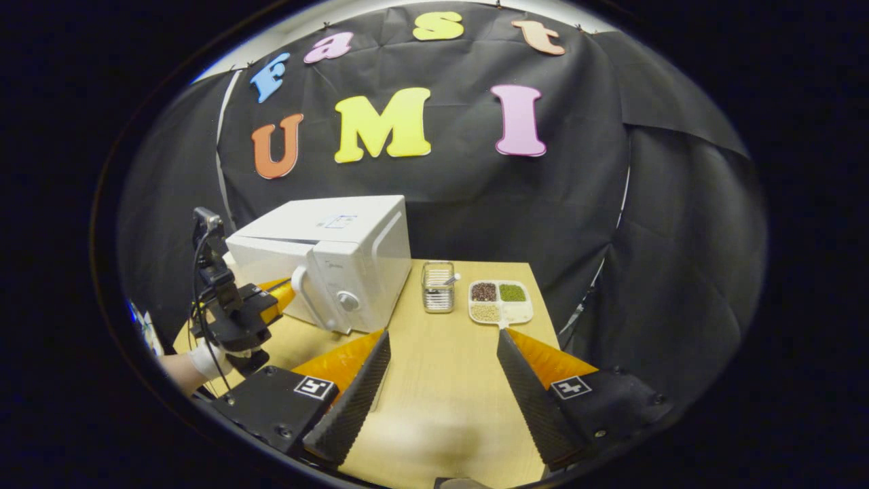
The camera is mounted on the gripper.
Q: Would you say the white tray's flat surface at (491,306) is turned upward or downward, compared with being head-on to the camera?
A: Up.
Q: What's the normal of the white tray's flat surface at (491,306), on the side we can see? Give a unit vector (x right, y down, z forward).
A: (-0.05, -0.85, -0.52)
